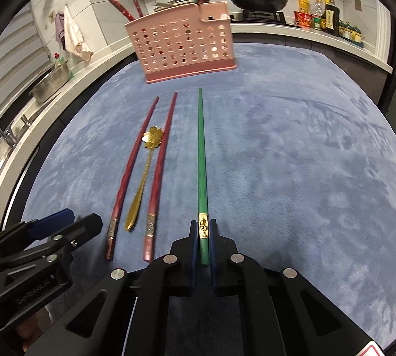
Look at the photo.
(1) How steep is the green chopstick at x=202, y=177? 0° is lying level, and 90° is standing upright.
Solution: 1 deg
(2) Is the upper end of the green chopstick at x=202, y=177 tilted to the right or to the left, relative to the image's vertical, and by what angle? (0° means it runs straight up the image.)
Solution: left by 1 deg
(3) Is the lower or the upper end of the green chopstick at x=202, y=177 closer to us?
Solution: lower
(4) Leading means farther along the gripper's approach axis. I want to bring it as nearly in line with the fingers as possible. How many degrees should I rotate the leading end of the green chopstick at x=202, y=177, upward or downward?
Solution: turn it down by 43 deg
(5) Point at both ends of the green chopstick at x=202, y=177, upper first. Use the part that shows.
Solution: x=200, y=88 and x=204, y=266
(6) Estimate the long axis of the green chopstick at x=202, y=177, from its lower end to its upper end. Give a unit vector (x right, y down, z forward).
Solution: (-0.01, -0.83, 0.56)
